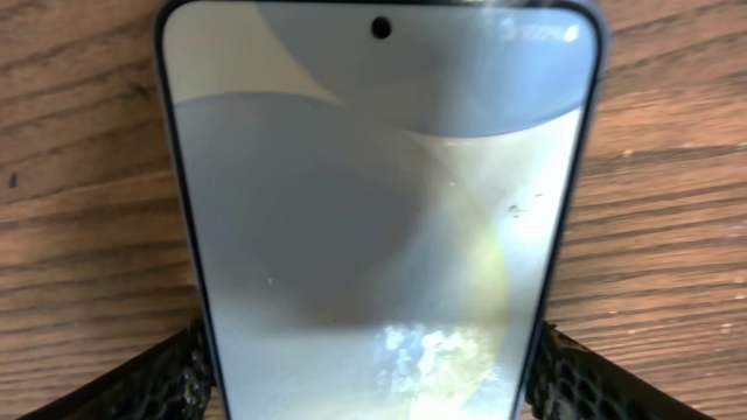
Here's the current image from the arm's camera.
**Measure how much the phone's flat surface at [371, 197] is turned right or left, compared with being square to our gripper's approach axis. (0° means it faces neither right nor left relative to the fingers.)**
2° right

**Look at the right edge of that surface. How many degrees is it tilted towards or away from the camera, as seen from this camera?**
1° away

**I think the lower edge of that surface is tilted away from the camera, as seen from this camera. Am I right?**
Yep

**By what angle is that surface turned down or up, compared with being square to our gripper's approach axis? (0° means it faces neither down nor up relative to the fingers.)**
3° up

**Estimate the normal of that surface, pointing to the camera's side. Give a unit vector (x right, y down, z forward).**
x=0.02, y=0.39, z=-0.92

